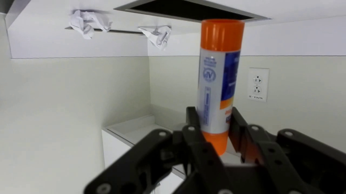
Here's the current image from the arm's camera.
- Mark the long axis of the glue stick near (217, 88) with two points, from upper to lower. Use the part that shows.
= (223, 19) and (212, 154)
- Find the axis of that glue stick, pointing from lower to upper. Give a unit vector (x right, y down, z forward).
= (-0.01, -0.92, -0.39)
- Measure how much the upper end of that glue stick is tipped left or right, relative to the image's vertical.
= Right by 5°.
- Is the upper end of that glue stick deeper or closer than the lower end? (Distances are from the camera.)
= Closer.
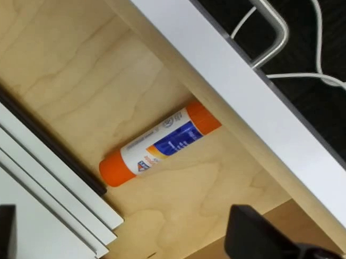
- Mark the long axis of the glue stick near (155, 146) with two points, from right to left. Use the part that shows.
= (211, 111) and (102, 178)
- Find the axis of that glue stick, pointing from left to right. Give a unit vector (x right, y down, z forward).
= (0.80, -0.52, -0.31)
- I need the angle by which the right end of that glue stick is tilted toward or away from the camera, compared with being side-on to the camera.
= Toward by 22°.
